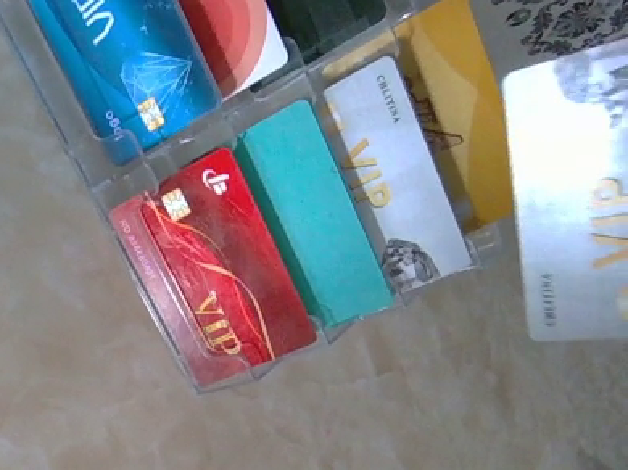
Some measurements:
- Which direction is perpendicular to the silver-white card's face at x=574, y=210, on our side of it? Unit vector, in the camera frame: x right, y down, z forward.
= [-0.30, 0.31, -0.90]
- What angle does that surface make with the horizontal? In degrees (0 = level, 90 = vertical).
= 80°
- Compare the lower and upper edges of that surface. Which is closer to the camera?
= upper
